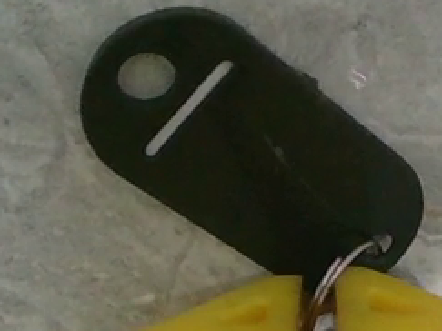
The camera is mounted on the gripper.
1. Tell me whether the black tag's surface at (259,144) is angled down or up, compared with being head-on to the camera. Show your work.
Normal (right, down, forward): [0.18, 0.45, -0.87]
Result: Down
